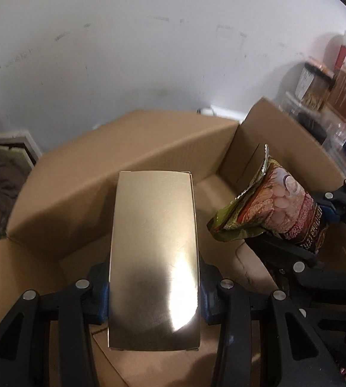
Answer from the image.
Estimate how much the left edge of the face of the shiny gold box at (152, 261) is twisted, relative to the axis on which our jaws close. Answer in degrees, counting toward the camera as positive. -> 0
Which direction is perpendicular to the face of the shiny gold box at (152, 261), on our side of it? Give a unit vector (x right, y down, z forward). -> x=0.11, y=-0.47, z=-0.88
